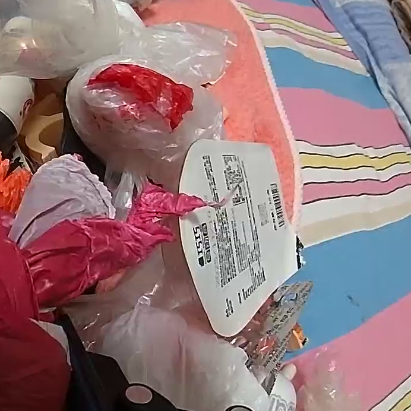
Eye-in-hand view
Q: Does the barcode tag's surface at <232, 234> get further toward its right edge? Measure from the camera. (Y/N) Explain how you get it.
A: Normal (right, down, forward): x=0.87, y=-0.19, z=-0.45
Result: Y
